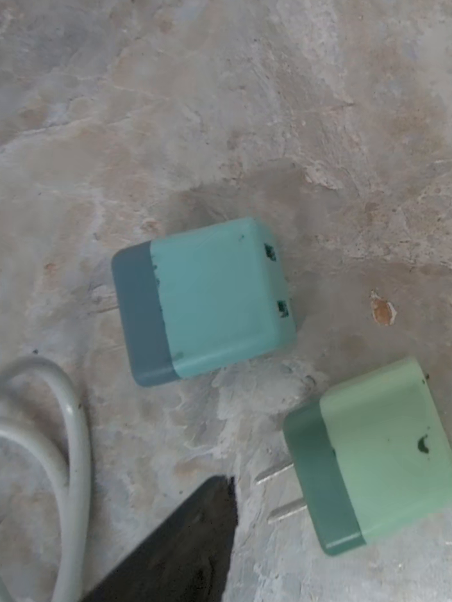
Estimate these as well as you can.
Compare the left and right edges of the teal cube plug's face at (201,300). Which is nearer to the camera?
The right edge

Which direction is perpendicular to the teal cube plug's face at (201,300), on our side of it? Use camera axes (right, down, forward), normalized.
x=-0.32, y=0.01, z=-0.95

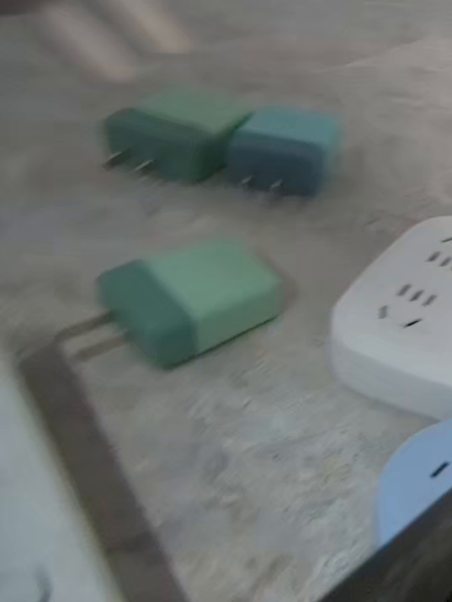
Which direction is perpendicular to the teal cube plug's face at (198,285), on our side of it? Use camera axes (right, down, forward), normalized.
x=-0.09, y=-0.68, z=-0.72

